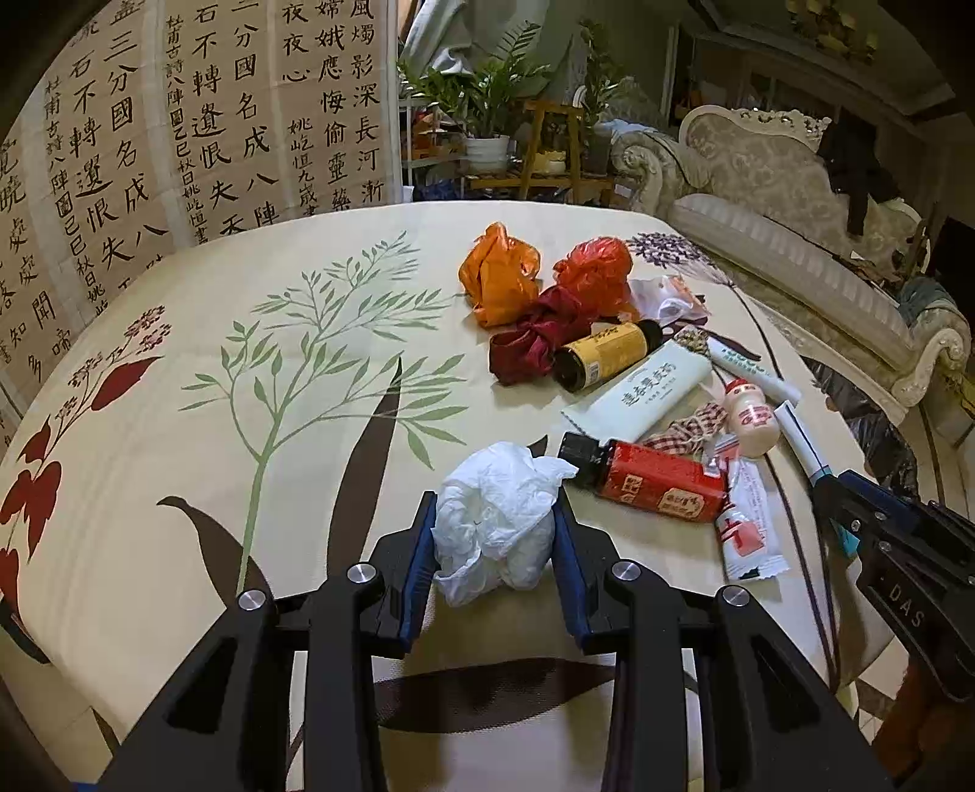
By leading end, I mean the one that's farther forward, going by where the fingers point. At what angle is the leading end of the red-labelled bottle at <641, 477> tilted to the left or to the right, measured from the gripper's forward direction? left by 69°
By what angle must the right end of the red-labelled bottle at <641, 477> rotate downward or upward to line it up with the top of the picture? turn it up by 18°
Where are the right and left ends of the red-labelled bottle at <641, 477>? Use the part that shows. <722, 503> and <558, 451>
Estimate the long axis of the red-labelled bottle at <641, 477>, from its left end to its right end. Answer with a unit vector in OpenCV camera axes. x=0.91, y=0.28, z=-0.29
